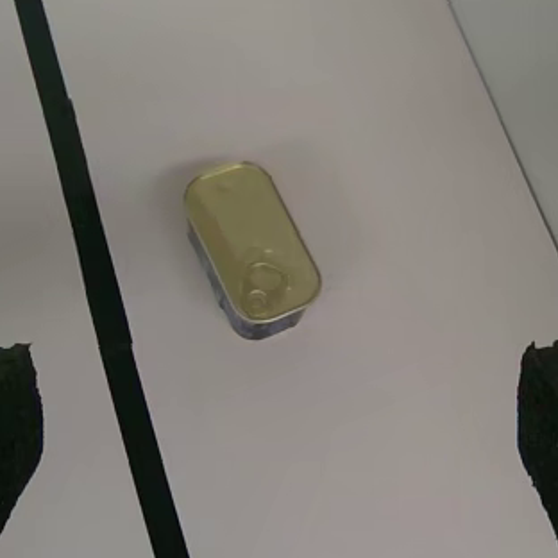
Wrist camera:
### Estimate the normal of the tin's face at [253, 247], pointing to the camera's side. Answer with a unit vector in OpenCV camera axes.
[0.10, -0.33, -0.94]

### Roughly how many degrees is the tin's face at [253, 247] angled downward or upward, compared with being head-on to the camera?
22° upward

